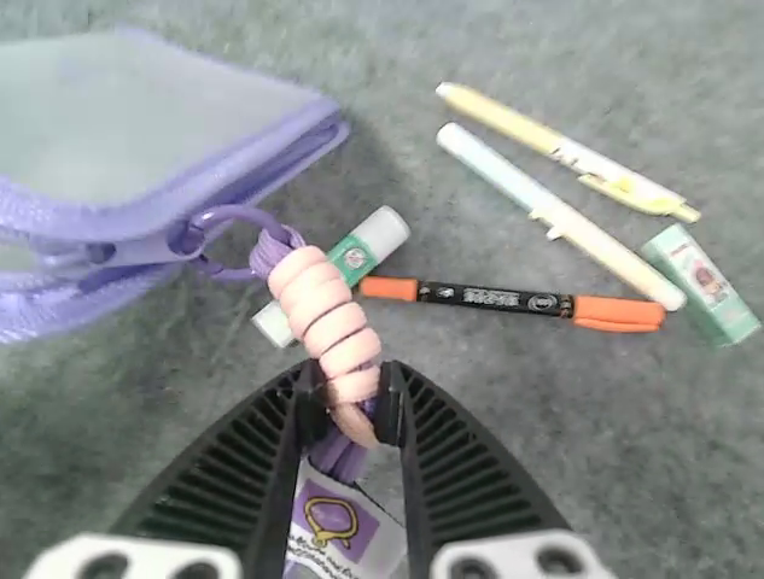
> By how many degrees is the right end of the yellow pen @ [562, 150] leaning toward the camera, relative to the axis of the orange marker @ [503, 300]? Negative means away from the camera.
18
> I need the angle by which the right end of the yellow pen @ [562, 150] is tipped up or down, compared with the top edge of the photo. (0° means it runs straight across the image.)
29 deg down.
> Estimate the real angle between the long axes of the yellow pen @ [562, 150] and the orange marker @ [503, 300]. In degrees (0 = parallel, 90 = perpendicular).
28 deg.
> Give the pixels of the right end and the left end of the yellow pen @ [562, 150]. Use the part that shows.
[695, 223] and [440, 83]
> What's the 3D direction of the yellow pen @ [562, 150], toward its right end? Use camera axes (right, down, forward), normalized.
x=0.81, y=0.54, z=-0.22
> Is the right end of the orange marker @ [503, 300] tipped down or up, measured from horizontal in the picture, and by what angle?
7 deg down.
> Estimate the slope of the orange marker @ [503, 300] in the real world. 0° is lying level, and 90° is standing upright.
1 deg.
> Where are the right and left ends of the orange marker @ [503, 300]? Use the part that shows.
[664, 320] and [360, 283]
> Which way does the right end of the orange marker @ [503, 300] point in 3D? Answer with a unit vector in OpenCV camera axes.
x=0.99, y=0.12, z=-0.04
